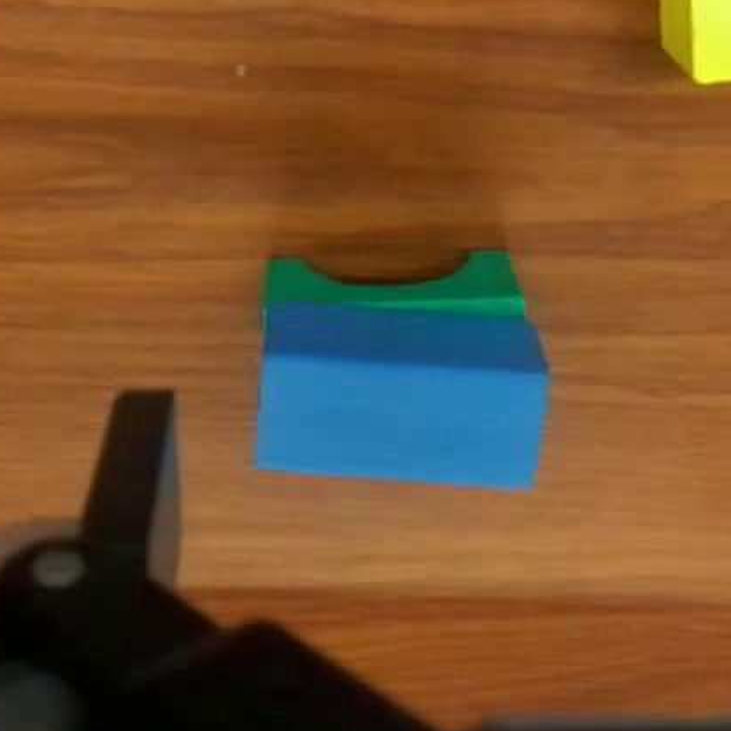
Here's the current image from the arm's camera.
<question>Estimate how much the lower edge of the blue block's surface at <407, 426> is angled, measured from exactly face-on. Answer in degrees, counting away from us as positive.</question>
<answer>30</answer>
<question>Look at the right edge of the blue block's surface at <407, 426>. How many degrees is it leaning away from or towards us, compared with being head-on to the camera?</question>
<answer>towards us by 2°</answer>
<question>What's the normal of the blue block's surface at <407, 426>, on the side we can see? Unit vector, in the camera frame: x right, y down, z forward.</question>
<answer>(-0.05, 0.45, -0.89)</answer>
